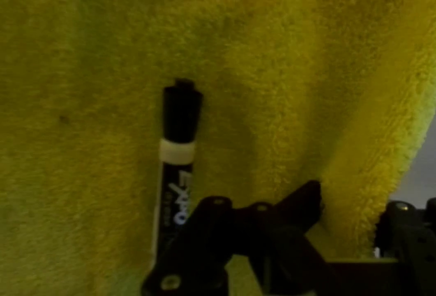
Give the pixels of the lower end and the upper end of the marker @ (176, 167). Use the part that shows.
(166, 260) and (185, 79)
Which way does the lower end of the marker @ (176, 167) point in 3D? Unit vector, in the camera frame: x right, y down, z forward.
[-0.13, 0.97, 0.23]
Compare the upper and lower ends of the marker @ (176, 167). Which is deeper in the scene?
the lower end
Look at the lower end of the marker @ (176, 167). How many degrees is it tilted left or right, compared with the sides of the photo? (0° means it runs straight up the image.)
left by 6°
